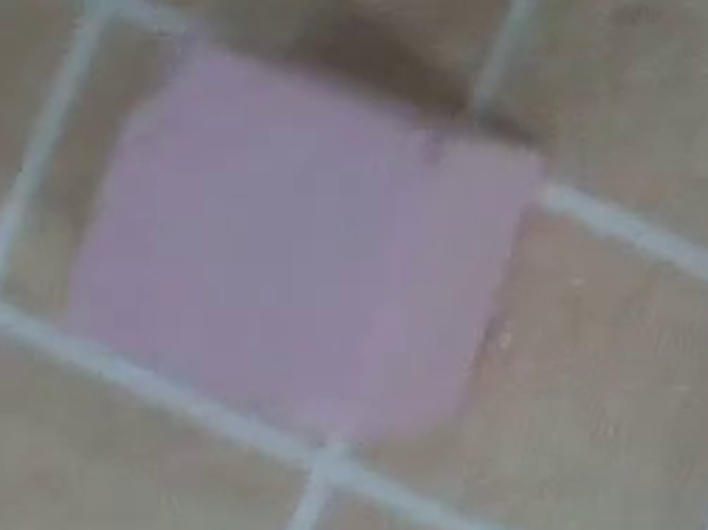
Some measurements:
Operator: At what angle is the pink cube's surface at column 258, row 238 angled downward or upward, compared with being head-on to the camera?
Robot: 3 deg upward.
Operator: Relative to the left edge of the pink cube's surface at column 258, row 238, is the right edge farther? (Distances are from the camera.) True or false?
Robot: False.
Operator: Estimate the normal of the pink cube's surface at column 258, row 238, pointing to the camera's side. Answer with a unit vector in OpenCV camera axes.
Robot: x=-0.38, y=-0.03, z=-0.92
